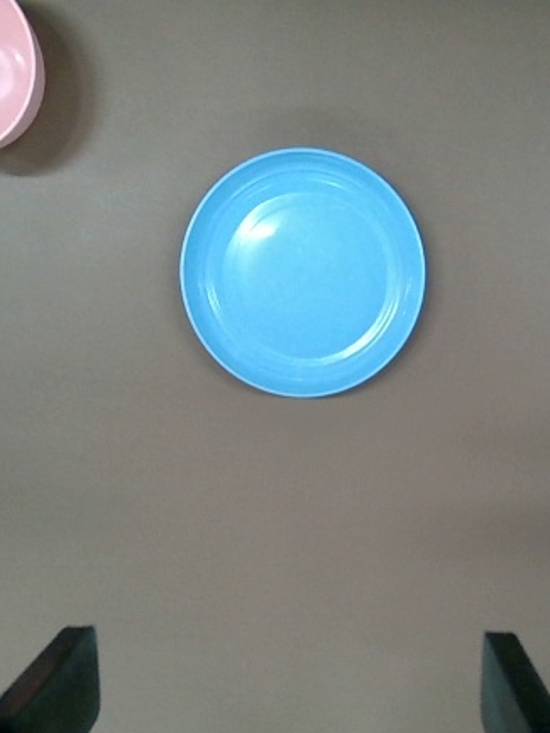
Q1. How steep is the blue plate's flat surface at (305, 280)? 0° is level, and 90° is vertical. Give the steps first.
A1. Normal (right, down, forward): x=-0.14, y=0.12, z=-0.98
Up: x=-0.14, y=0.13, z=-0.98
Result: 1 degree

